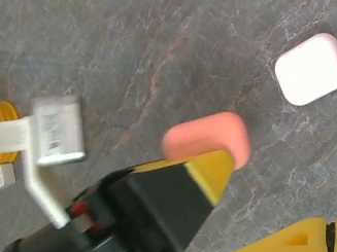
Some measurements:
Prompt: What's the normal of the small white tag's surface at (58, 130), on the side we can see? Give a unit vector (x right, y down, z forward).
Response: x=0.07, y=-0.06, z=-1.00

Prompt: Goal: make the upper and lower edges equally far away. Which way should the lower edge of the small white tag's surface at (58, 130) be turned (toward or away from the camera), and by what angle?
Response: turn it 3° away from the camera

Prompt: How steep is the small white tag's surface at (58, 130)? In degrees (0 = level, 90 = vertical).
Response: 56°

